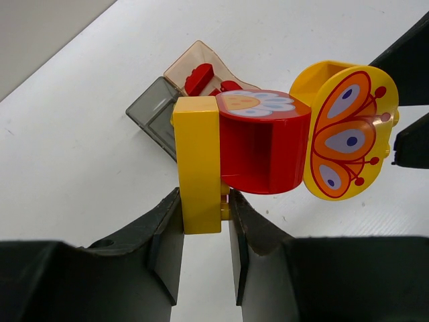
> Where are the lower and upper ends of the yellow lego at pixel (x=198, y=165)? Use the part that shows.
(x=205, y=233) and (x=191, y=96)
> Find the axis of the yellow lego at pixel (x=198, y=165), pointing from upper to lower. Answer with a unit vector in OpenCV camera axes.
(0.07, 0.92, 0.39)
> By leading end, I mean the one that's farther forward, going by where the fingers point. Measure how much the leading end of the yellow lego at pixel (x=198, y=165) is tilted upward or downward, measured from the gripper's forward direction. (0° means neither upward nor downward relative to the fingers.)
Up by 63 degrees
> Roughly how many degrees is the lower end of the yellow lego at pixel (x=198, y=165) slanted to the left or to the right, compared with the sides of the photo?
Right by 6 degrees
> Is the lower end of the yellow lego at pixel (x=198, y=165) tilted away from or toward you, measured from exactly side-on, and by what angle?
Away by 25 degrees
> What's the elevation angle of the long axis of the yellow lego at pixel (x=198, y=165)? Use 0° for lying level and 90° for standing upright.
35 degrees
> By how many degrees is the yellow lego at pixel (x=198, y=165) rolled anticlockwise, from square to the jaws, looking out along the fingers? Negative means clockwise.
4
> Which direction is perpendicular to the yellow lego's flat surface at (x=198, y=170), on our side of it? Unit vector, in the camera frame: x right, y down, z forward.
(-0.08, 0.40, -0.91)
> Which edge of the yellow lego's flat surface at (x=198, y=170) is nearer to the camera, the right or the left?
Right
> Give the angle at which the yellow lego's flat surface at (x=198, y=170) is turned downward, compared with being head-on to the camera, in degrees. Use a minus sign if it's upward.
26
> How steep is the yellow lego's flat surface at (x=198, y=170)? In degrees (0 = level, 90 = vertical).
35 degrees
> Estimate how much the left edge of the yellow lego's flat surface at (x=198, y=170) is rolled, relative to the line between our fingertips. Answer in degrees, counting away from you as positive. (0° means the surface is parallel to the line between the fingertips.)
4
